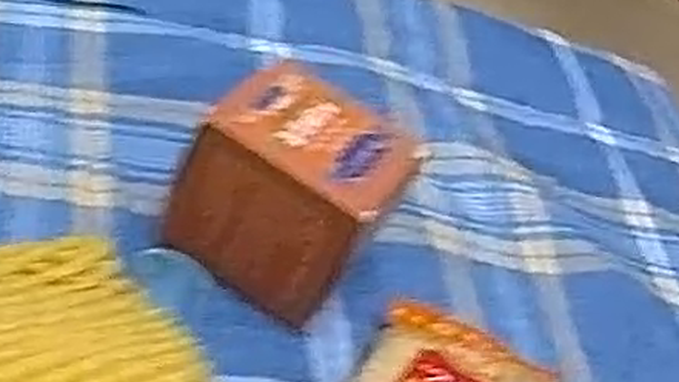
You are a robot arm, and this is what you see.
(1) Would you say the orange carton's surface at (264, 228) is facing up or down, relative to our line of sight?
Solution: down
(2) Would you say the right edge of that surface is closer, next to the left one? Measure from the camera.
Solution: yes
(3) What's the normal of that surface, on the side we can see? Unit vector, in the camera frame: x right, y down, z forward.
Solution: x=-0.38, y=0.44, z=-0.81
